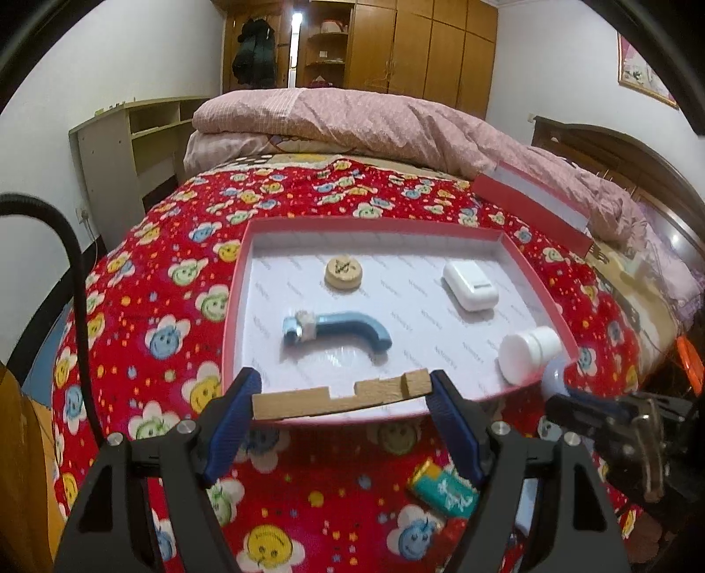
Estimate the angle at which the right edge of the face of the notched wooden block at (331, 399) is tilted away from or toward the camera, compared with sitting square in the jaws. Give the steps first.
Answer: Normal (right, down, forward): [0.03, -0.57, -0.82]
Line between the fingertips: [1.00, 0.01, 0.06]
Result: 1 degree toward the camera
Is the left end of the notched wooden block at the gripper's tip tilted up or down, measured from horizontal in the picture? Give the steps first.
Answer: Ends: left (252, 410); right (431, 381)
Result: Down
